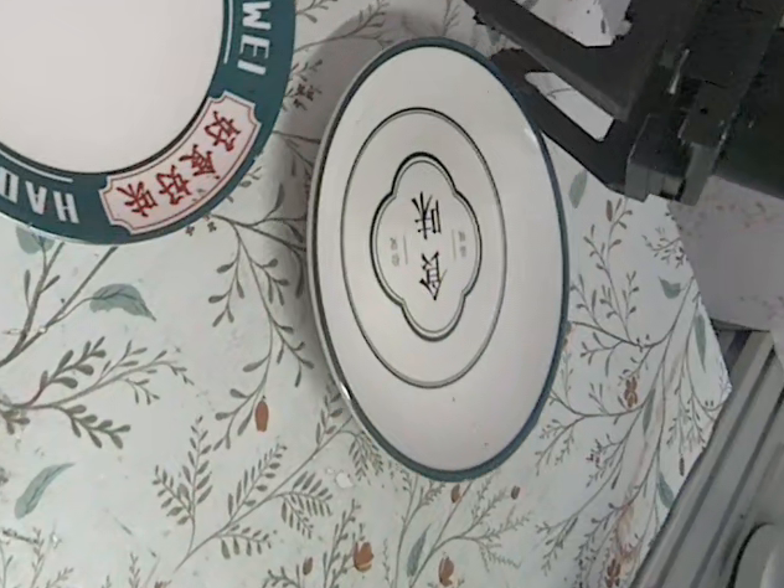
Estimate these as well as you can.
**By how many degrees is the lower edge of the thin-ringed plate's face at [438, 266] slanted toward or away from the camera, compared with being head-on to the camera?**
Toward the camera by 3°.

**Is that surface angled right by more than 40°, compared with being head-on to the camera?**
Yes.

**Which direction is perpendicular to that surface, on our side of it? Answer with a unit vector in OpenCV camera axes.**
x=0.78, y=-0.01, z=-0.62

